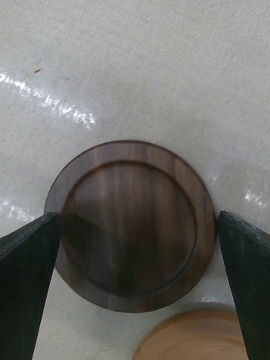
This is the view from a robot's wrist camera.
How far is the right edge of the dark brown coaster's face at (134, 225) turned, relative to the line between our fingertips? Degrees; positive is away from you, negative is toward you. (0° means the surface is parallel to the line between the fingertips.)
-6
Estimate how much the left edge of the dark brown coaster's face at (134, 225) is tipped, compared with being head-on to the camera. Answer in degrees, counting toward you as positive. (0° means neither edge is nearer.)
-7
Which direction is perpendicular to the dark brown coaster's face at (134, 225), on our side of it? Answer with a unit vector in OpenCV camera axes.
x=-0.12, y=0.06, z=-0.99
